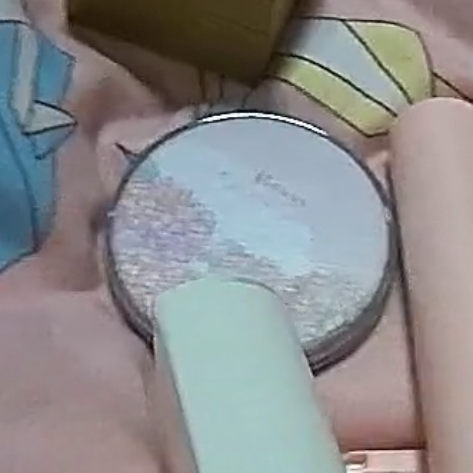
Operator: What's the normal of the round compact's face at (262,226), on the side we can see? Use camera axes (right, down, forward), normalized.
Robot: (0.05, -0.52, -0.85)
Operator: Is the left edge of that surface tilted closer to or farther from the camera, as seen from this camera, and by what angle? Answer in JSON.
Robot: {"direction": "closer", "degrees": 5}
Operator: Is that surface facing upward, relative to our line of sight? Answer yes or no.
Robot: yes
